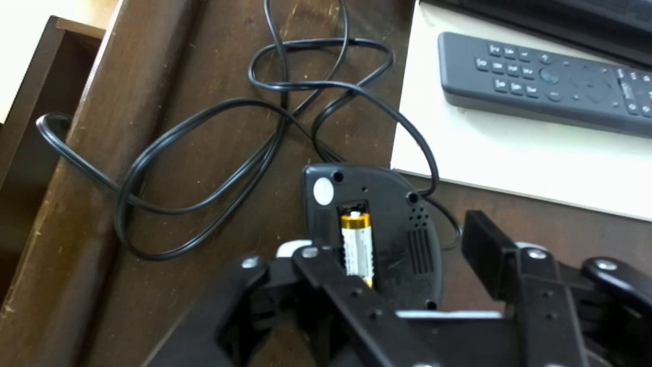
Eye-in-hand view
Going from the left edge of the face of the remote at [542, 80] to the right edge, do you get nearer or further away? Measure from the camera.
further away

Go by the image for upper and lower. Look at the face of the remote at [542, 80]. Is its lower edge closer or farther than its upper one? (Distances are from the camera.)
closer

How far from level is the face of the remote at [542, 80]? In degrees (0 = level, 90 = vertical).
15°

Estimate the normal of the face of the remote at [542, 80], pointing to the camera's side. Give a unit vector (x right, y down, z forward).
(0.15, -0.40, -0.91)

